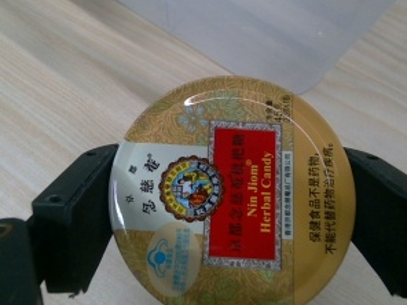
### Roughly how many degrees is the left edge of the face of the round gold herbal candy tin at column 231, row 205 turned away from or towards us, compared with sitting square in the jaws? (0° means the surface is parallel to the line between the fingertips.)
2 degrees away.

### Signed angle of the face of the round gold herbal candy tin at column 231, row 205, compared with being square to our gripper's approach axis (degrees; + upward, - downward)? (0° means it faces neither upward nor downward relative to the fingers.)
28

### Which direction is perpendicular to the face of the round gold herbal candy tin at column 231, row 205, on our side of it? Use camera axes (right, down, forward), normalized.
[0.00, -0.14, -0.99]

